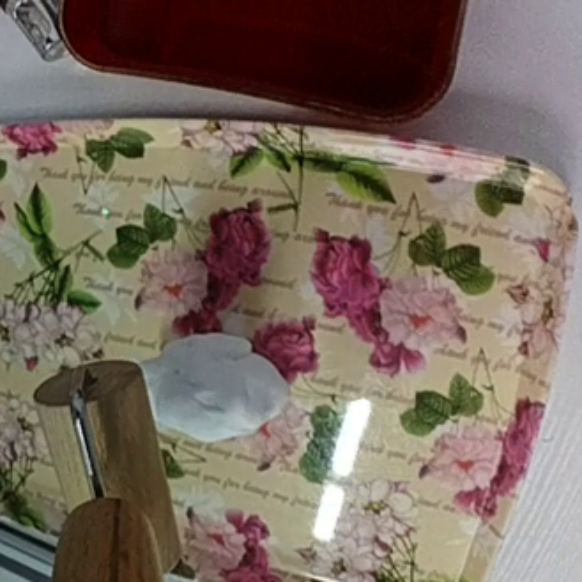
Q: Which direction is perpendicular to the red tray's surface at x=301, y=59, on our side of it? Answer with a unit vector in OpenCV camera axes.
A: x=-0.18, y=0.07, z=-0.98
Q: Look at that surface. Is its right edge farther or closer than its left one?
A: Closer
